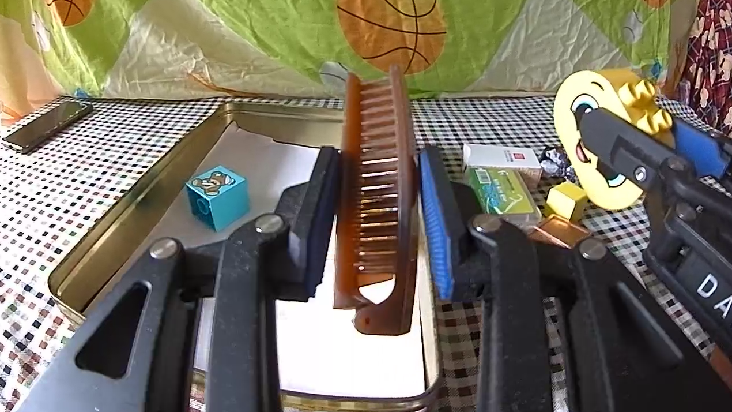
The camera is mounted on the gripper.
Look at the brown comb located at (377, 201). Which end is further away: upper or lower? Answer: upper
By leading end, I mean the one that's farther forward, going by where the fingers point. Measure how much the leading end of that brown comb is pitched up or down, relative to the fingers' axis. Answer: 39 degrees up
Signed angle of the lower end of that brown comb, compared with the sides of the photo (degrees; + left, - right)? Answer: 1
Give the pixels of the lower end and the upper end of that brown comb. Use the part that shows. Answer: (375, 335) and (379, 66)
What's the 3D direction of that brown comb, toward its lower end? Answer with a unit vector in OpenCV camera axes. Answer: (-0.03, 0.97, -0.22)
